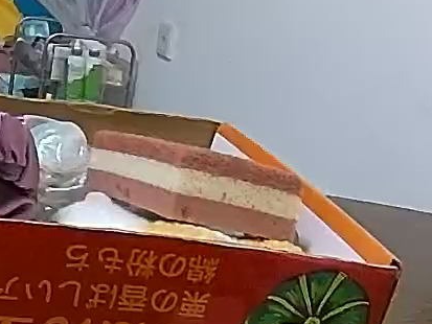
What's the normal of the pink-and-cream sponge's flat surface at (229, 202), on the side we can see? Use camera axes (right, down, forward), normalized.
x=0.53, y=0.04, z=-0.85
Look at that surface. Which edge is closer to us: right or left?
The left edge.
